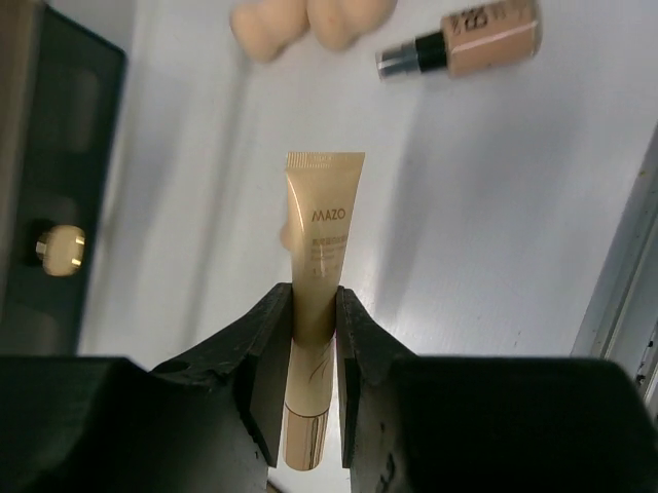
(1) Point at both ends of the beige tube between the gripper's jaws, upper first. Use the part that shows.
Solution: (323, 150) and (302, 470)
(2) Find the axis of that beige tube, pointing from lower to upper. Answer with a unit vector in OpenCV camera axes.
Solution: (0.07, -0.95, -0.29)
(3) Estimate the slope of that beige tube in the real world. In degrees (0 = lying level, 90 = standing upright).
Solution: 13 degrees
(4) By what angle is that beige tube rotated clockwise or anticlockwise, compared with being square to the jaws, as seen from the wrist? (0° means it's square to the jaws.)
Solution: 5 degrees clockwise
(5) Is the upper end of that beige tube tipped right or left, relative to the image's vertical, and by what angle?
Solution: 4 degrees right
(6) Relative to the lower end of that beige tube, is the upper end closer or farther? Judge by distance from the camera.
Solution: Closer
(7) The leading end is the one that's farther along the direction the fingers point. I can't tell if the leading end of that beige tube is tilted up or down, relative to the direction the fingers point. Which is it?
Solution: Up
